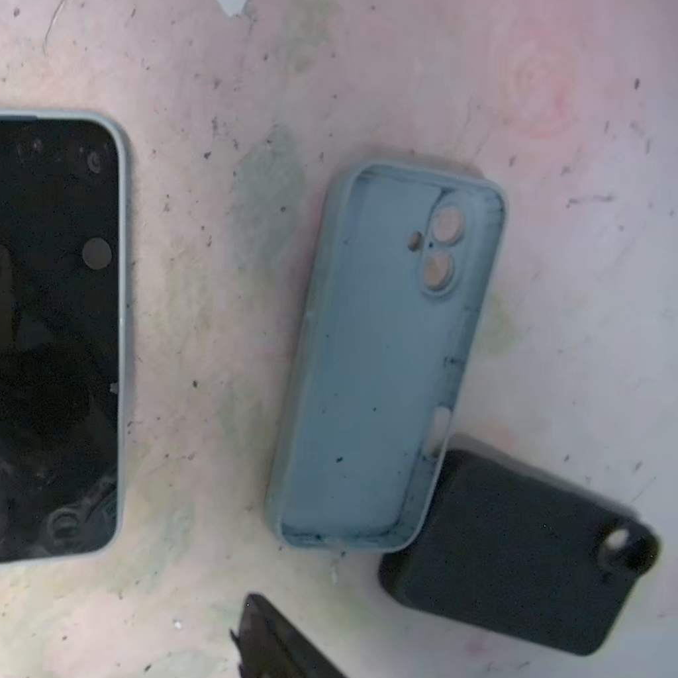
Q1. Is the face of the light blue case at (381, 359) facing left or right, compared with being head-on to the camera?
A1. Right.

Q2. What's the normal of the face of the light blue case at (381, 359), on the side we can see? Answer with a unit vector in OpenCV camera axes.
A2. [0.67, 0.14, -0.73]

